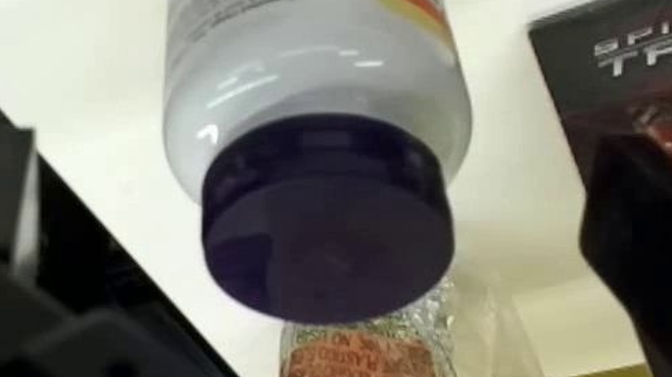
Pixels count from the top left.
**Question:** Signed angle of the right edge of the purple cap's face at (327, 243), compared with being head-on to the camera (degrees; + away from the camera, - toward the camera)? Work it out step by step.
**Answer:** Normal (right, down, forward): x=0.05, y=0.69, z=-0.72
Result: 3

